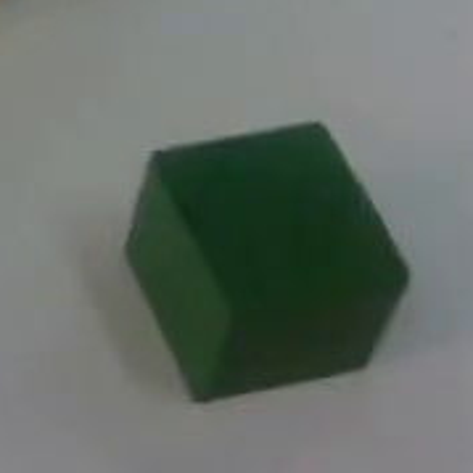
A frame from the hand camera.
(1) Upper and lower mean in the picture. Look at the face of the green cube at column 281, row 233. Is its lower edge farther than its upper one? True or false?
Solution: false
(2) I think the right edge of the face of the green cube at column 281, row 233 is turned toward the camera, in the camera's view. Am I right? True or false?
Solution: false
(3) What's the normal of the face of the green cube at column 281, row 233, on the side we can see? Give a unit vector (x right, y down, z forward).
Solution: x=0.21, y=-0.52, z=-0.83
